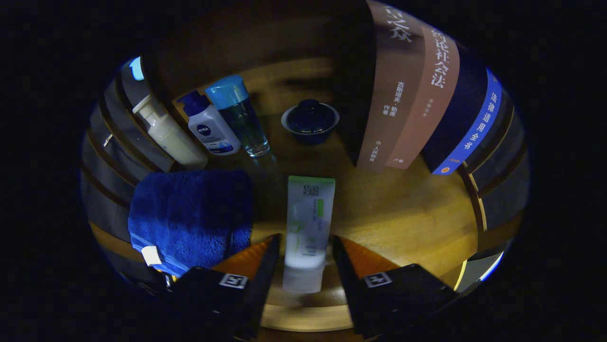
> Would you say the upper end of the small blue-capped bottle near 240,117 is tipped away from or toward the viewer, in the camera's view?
toward the viewer
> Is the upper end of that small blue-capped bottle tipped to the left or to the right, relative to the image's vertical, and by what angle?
to the left by 30 deg
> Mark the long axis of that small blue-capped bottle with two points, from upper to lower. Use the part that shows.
220,79 and 263,155
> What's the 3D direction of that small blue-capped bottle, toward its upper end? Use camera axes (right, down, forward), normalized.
x=-0.12, y=-0.48, z=-0.87
